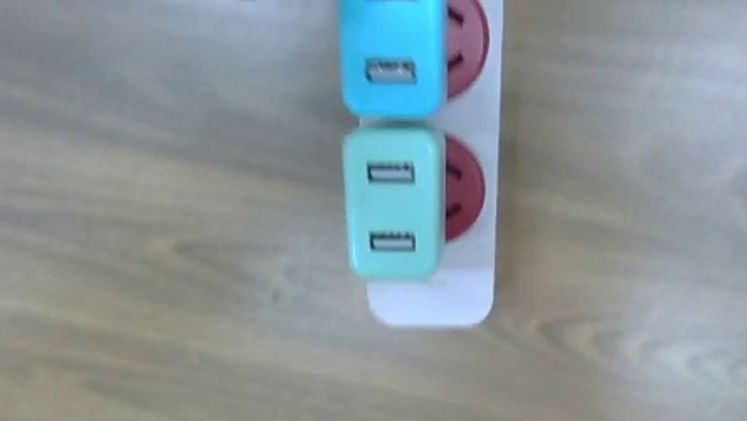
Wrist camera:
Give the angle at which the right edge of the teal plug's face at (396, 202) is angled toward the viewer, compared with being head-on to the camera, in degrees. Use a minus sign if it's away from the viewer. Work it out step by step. Normal (right, down, forward): x=-0.11, y=0.14, z=-0.98
Result: 5
